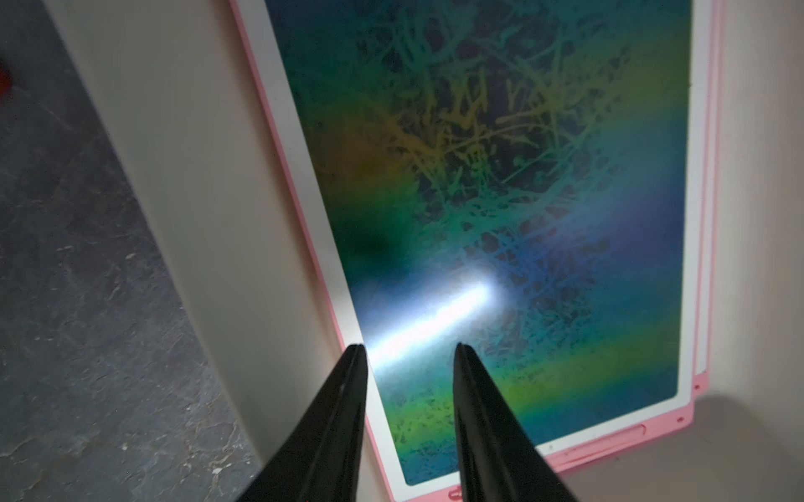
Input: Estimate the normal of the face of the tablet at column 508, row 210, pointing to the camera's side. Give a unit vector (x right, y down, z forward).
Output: [0.08, 0.24, -0.97]
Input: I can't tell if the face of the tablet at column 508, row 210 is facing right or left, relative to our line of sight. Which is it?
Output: Right.
